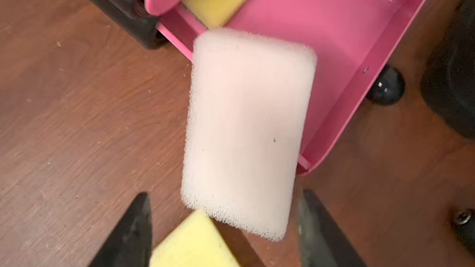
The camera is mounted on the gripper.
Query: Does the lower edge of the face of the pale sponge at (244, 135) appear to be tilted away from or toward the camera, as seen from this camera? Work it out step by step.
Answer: Normal (right, down, forward): (-0.12, 0.25, -0.96)
Result: away from the camera
